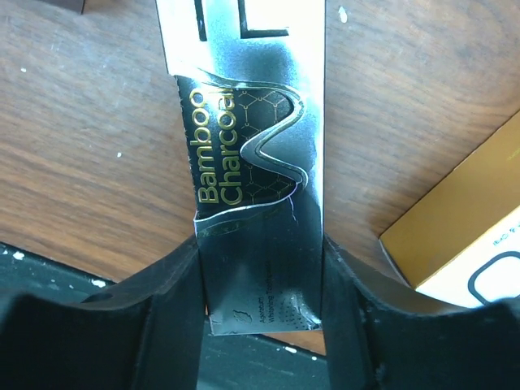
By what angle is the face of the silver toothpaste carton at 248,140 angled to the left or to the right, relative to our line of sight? 2 deg to the left.
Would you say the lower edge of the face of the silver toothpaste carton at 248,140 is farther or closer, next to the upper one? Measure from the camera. Farther.
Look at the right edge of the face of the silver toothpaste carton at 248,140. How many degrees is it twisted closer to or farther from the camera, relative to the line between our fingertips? 1 deg farther from the camera.
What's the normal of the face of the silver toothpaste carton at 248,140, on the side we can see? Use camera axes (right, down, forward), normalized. (0.00, 0.32, -0.95)
